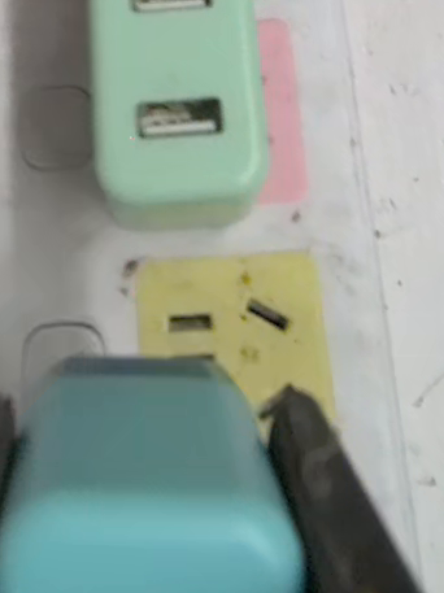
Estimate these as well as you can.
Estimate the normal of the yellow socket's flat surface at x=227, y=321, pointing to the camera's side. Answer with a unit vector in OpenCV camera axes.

[-0.02, 0.01, -1.00]

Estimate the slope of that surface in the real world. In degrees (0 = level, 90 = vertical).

1°

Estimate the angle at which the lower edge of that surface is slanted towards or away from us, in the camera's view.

2° away from us

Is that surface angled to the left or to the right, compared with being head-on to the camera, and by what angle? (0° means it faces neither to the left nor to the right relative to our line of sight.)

1° to the left

